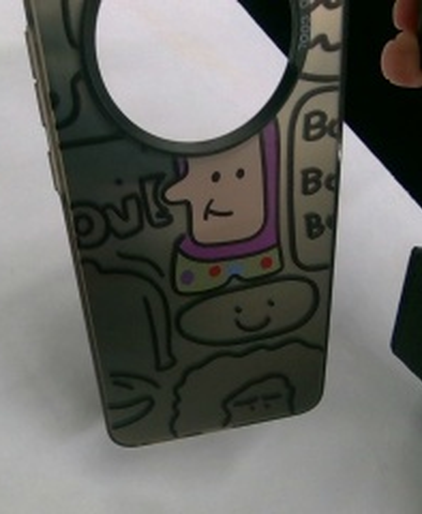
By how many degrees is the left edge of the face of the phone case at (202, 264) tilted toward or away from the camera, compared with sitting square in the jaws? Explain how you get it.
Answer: Normal (right, down, forward): [0.29, 0.40, -0.87]
Line between the fingertips: [0.98, 0.00, 0.19]
Result: 7° toward the camera
